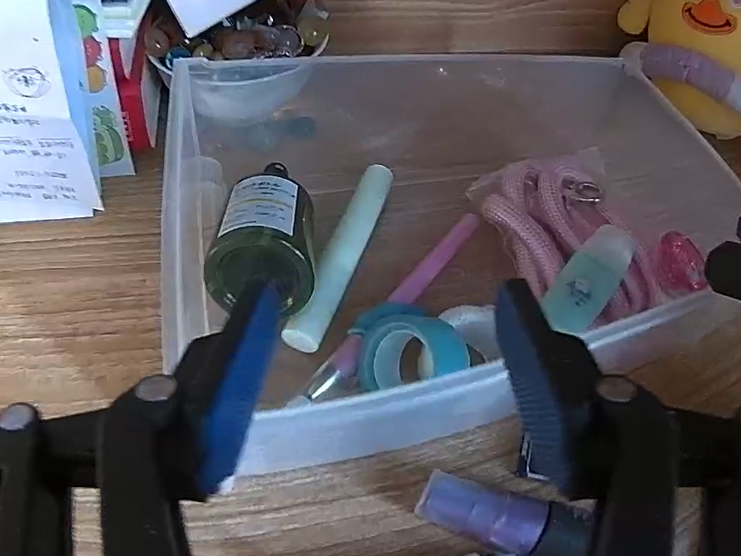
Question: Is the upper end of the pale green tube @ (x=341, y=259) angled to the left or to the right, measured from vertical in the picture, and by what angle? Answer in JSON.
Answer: {"direction": "right", "degrees": 24}

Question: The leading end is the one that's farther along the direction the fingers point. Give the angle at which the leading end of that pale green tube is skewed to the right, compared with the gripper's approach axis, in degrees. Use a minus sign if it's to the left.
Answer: 17

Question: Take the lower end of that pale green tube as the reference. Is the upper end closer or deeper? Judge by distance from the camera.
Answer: Deeper

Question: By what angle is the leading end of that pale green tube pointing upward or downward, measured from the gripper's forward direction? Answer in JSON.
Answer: {"direction": "up", "degrees": 25}

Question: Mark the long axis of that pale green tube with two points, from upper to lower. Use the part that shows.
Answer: (x=382, y=165) and (x=301, y=352)

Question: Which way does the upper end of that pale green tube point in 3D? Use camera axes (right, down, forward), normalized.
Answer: x=0.29, y=-0.77, z=0.57

